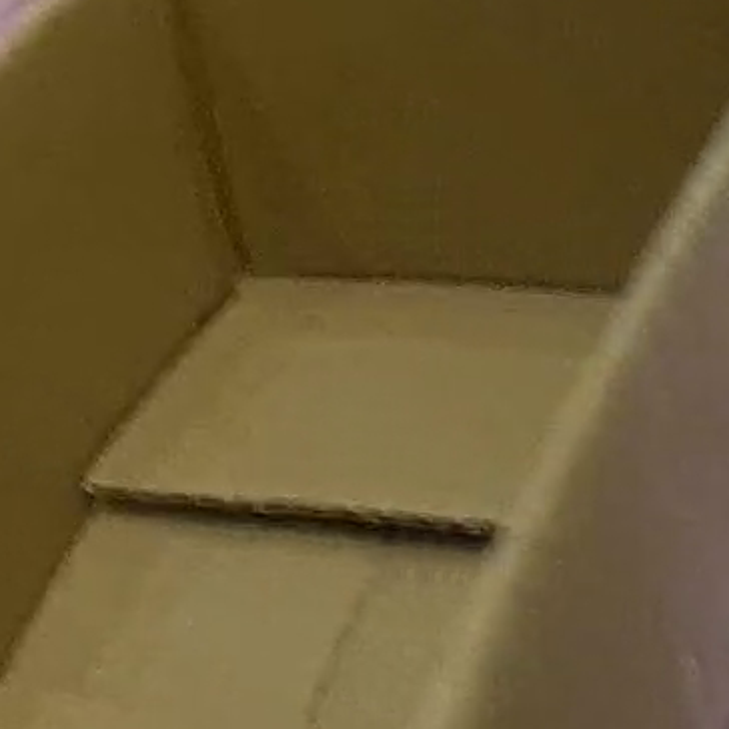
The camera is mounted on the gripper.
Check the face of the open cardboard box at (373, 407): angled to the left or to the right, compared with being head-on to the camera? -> To the left
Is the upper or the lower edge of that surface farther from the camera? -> The upper edge
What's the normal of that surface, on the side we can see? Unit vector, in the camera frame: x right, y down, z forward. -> x=-0.23, y=-0.76, z=-0.60
